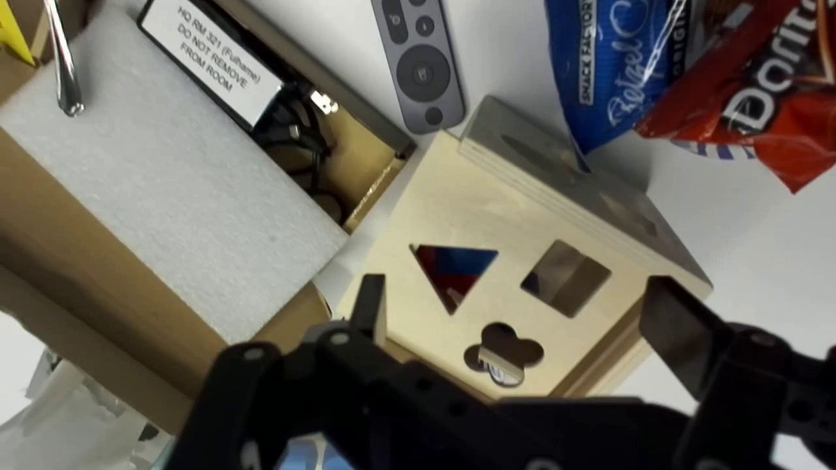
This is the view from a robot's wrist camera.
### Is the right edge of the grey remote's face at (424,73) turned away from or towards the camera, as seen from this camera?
towards

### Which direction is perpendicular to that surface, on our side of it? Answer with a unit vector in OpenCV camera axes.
[-0.17, 0.41, -0.90]

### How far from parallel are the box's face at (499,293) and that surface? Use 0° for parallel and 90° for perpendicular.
4°

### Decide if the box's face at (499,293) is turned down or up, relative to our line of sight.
down

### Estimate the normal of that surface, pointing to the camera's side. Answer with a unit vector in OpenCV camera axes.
[-0.23, 0.43, -0.87]

